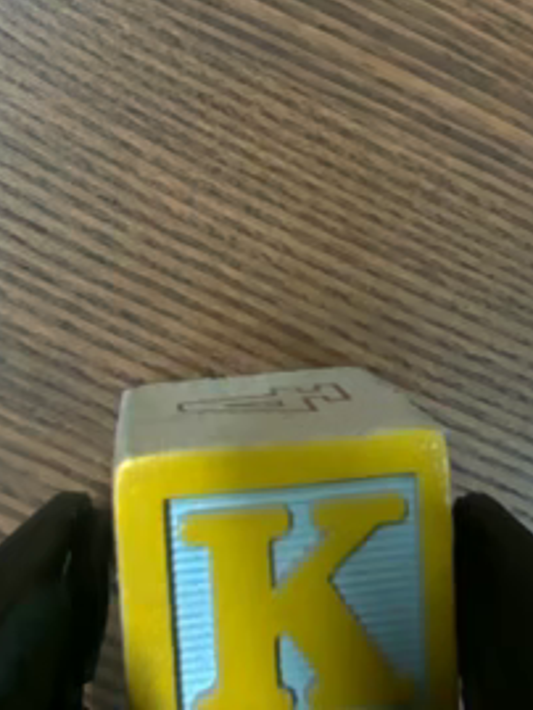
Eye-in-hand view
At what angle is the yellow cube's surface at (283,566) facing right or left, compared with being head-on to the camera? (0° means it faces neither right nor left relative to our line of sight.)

right by 9°

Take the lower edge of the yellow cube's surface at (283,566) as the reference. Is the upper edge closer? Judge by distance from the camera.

yes

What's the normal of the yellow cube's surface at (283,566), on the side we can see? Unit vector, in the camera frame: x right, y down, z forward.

x=0.13, y=0.16, z=-0.98

